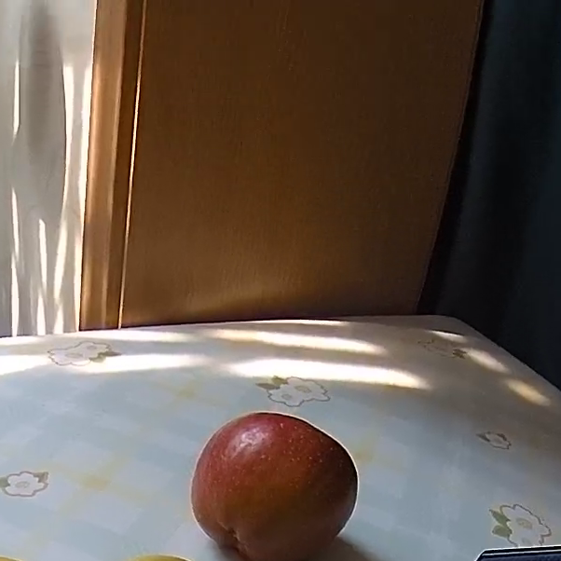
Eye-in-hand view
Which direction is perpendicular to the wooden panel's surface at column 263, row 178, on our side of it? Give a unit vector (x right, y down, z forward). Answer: (0.50, 0.36, -0.78)
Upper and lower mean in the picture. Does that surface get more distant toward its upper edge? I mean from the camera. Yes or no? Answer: No.
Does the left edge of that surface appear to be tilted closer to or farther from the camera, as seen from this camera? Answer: Closer.
